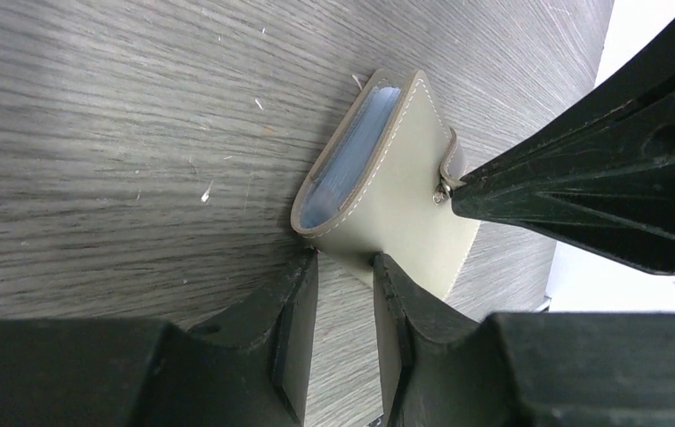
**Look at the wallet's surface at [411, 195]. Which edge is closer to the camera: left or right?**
left

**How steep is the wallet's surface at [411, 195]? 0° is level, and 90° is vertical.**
3°

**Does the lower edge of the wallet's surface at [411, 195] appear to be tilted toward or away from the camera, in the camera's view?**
away

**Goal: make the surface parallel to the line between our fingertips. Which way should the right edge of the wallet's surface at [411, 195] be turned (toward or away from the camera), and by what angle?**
turn it toward the camera by 46°

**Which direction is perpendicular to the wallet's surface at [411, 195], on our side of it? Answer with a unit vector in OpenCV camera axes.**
(0.70, 0.24, -0.67)

